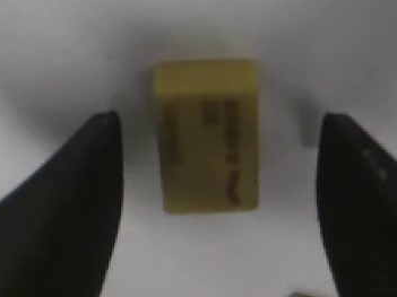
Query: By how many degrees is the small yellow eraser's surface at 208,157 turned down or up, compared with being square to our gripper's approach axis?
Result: down by 2 deg
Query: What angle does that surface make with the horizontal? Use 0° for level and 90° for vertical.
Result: 1 deg
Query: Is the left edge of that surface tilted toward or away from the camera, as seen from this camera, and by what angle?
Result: toward by 2 deg
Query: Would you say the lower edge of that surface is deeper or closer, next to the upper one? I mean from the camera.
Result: deeper
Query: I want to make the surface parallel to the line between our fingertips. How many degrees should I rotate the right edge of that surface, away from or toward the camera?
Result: turn it toward the camera by 2 deg
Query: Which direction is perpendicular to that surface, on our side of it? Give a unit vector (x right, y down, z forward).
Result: x=0.02, y=0.60, z=-0.80
